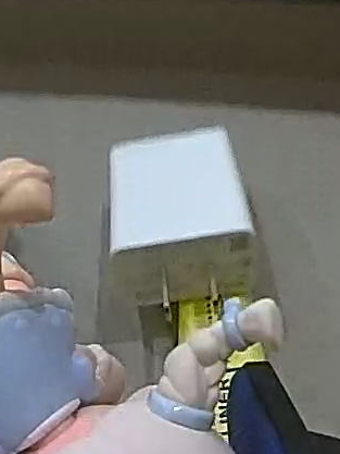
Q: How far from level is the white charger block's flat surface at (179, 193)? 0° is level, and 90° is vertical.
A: 16°
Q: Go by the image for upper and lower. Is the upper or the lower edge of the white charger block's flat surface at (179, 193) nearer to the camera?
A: Lower
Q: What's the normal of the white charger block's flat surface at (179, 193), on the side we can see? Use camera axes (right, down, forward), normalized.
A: [-0.17, -0.74, -0.65]
